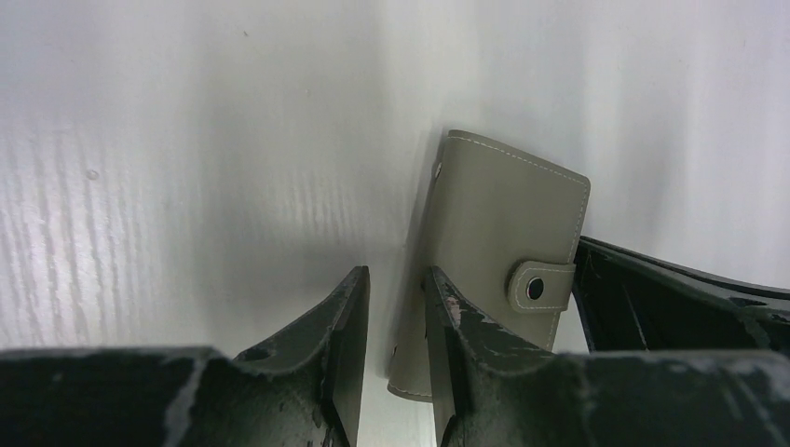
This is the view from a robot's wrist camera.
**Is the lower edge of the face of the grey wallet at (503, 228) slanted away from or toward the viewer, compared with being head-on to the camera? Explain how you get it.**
Normal (right, down, forward): [0.37, 0.12, -0.92]
Result: Away

